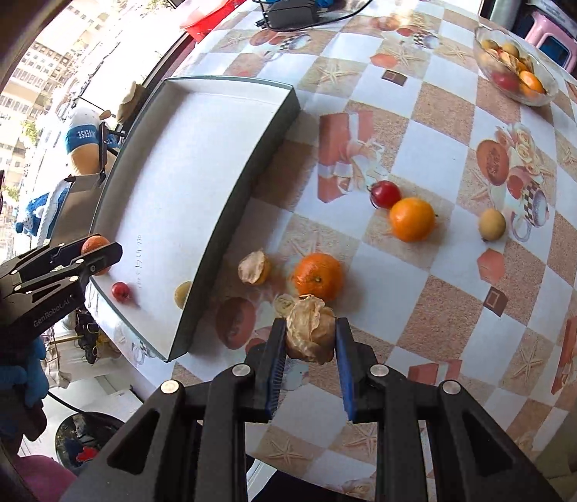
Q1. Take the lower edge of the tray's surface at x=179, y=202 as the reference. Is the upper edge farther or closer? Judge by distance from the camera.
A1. Farther

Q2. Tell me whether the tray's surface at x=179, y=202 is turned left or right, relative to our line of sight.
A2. Left

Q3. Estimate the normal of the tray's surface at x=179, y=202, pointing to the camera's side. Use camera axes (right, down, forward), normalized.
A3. x=-0.26, y=-0.08, z=-0.96

